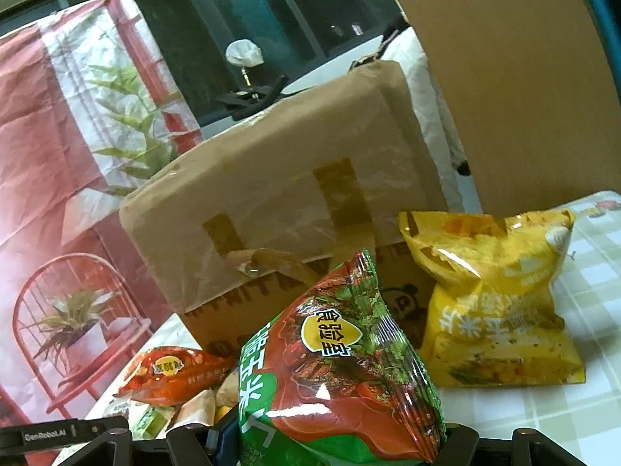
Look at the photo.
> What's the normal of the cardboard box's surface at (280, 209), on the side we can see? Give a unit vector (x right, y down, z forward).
x=-0.30, y=0.39, z=-0.87
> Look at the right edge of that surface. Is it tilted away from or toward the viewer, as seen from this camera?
Toward the viewer
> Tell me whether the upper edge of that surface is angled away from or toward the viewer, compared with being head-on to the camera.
Toward the viewer
